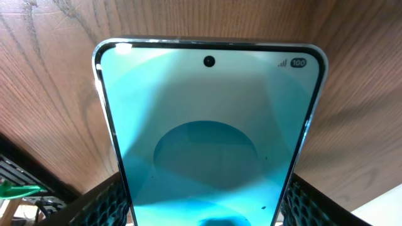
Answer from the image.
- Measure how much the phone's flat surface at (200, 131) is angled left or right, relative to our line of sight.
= Left by 3 degrees
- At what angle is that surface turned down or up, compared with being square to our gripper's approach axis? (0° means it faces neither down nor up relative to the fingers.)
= Down by 3 degrees
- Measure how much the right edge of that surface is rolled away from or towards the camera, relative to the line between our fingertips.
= Towards by 2 degrees
